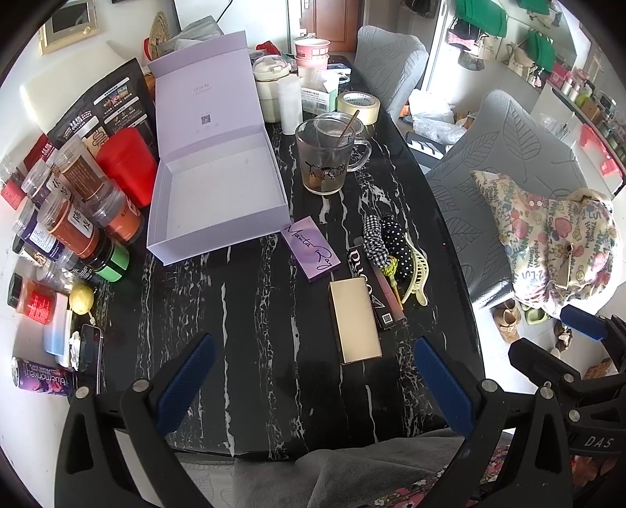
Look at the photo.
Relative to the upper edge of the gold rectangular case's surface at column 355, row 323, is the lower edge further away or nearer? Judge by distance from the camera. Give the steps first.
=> Normal (right, down, forward): (0.00, -0.45, -0.89)
Result: nearer
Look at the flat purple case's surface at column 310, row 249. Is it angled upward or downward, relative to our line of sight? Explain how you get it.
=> Normal (right, down, forward): (-0.01, -0.44, -0.90)
Result: up
